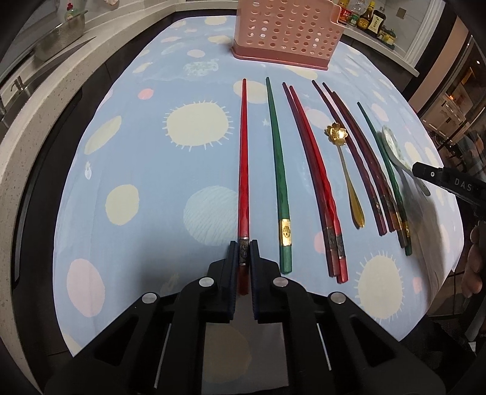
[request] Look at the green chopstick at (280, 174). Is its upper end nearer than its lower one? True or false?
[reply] false
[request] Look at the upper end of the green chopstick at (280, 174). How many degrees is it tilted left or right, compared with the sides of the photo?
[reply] 6° left
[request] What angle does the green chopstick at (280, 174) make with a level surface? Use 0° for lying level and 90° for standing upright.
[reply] 1°
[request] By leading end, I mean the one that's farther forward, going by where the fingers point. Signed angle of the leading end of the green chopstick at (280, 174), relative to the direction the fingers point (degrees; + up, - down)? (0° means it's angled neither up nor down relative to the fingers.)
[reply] 50
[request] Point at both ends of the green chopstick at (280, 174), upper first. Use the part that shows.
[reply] (266, 77) and (286, 273)
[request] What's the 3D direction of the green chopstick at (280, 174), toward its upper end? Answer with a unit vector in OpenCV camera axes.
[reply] [0.01, -0.91, 0.41]
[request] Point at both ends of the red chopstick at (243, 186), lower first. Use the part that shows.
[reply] (243, 294) and (244, 78)
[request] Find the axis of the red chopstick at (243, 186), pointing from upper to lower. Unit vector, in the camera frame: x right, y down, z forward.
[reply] [-0.01, 0.91, -0.42]
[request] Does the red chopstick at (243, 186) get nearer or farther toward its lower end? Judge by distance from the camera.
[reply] nearer
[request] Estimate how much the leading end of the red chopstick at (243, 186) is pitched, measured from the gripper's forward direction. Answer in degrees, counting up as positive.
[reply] 50
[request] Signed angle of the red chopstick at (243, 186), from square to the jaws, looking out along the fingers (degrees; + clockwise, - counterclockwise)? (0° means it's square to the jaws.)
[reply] 0
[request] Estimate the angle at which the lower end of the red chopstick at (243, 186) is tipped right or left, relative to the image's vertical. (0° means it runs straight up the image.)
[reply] 0°
